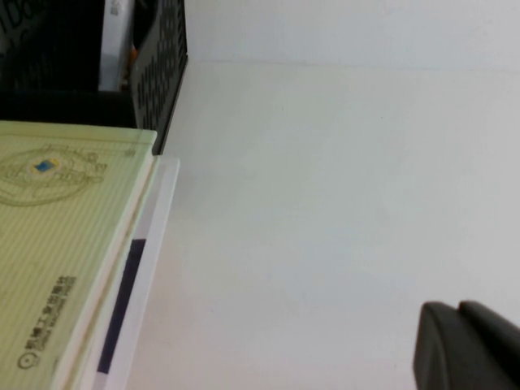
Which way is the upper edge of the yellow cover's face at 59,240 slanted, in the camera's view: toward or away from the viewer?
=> away
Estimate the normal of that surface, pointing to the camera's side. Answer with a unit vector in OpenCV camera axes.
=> (0.08, -0.78, -0.62)
